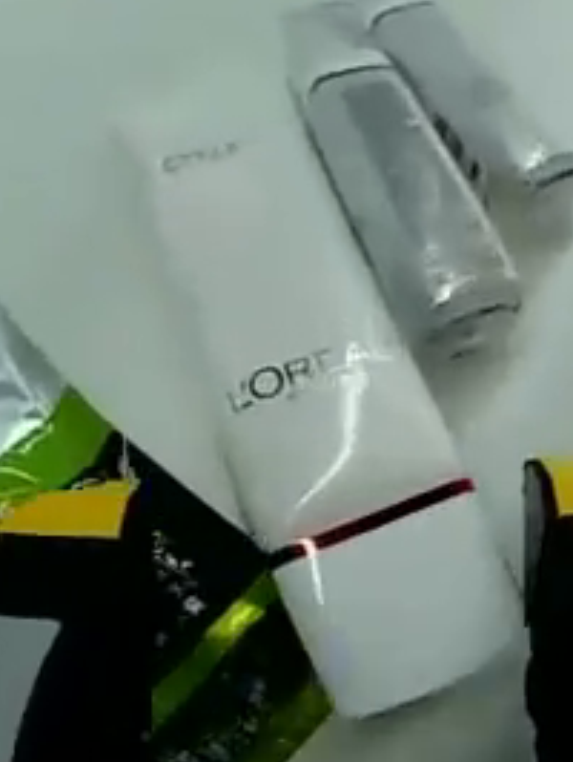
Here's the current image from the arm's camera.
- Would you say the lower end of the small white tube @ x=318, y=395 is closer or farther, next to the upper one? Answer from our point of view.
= Closer.
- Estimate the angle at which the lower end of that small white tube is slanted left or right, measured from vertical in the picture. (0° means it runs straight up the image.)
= Right by 22°.
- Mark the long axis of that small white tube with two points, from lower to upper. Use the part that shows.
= x=446, y=686 and x=203, y=91
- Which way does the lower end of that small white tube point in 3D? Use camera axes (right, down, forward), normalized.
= x=0.30, y=0.82, z=-0.48
